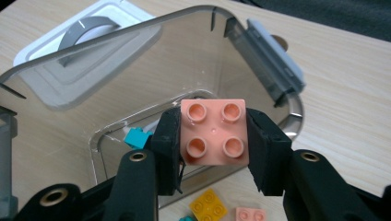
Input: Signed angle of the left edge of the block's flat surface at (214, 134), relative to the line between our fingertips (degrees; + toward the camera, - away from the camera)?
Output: -4
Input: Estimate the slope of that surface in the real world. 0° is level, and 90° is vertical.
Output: 13 degrees
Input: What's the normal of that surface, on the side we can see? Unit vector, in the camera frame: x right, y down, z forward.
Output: (-0.07, -0.24, -0.97)
